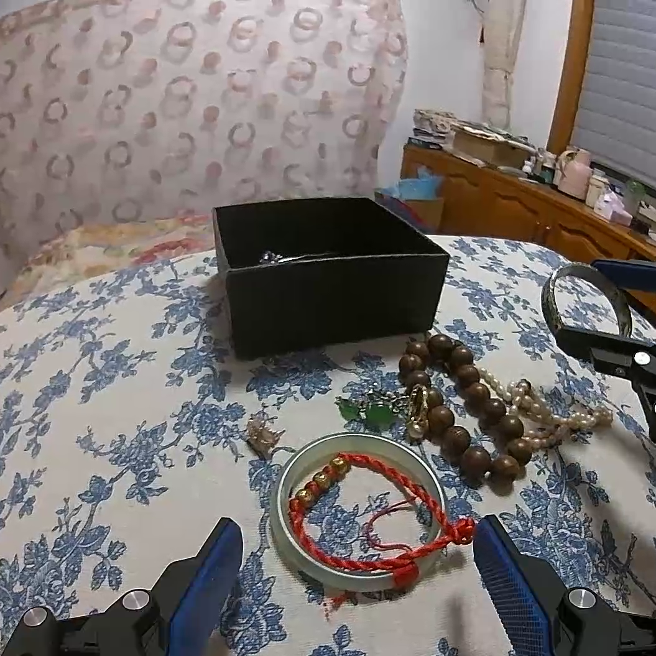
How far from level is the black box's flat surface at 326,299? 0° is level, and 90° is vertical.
89°

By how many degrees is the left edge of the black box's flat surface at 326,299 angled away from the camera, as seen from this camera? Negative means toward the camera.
-21

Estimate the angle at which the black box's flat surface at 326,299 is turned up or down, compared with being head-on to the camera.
Down by 32°

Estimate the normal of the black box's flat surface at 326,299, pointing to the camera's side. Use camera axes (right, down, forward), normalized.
[0.31, 0.56, -0.77]

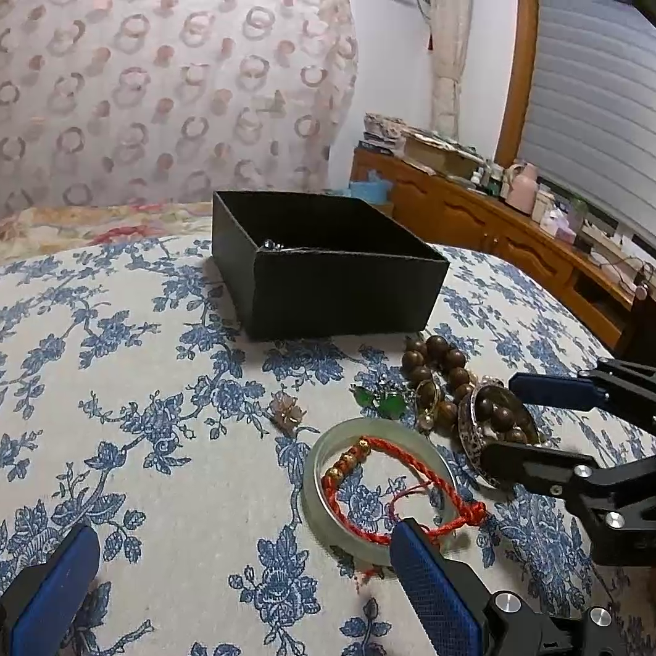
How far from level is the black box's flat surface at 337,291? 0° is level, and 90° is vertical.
89°

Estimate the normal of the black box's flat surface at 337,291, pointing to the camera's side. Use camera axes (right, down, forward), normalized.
[0.38, 0.59, -0.71]

